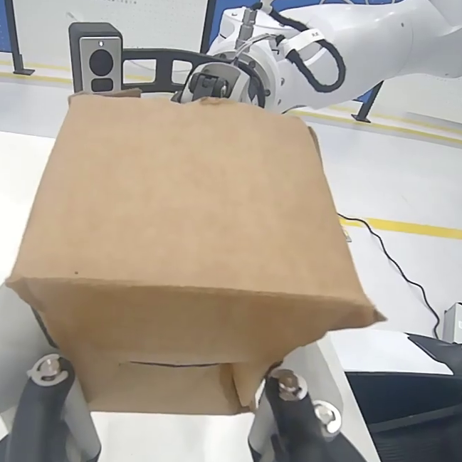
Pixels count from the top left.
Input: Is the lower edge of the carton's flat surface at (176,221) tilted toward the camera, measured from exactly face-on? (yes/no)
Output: Yes
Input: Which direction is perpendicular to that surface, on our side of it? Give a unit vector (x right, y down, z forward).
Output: [0.22, -0.66, -0.71]
